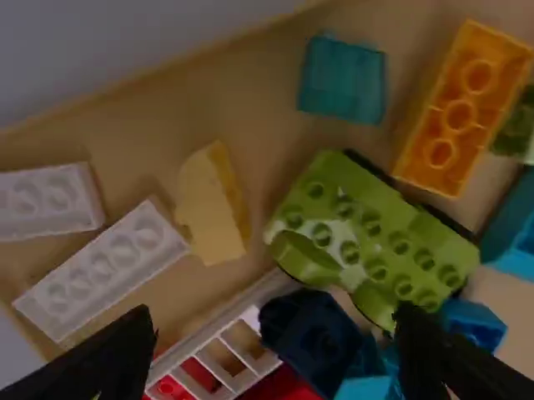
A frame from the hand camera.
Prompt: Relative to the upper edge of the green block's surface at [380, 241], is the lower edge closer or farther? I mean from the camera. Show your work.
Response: Normal (right, down, forward): [0.08, 0.25, -0.96]
Result: farther

